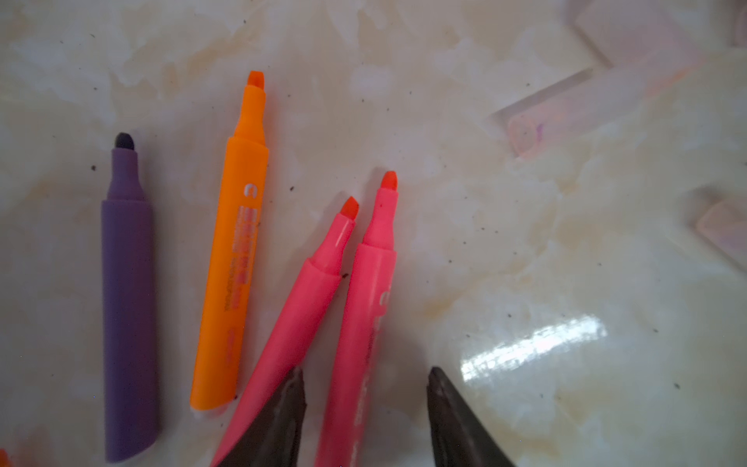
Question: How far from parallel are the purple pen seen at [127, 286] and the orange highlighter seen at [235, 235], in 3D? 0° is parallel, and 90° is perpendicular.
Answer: 10°

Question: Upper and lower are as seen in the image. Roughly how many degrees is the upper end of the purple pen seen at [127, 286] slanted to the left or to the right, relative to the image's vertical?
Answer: Left by 1°

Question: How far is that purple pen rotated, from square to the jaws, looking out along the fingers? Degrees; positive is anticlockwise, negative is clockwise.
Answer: 1

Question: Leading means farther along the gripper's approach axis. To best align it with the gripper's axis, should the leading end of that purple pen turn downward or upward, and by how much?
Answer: Turn it down by 63°

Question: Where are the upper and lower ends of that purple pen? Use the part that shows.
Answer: [124, 133] and [132, 456]

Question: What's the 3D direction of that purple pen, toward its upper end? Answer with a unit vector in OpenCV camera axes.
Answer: (-0.02, -1.00, 0.00)

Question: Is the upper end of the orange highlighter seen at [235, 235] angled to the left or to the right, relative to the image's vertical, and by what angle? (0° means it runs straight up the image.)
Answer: Right by 8°

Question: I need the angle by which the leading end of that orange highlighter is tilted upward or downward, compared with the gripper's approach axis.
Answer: Up by 63°

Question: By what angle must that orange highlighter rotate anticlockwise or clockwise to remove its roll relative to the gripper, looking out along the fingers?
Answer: Turn it anticlockwise by 9°

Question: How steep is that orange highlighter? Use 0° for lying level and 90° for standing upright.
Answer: 1°

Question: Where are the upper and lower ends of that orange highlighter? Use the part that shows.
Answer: [258, 71] and [210, 414]

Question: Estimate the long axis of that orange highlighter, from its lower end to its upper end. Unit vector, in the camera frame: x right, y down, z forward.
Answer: (0.14, -0.99, 0.01)

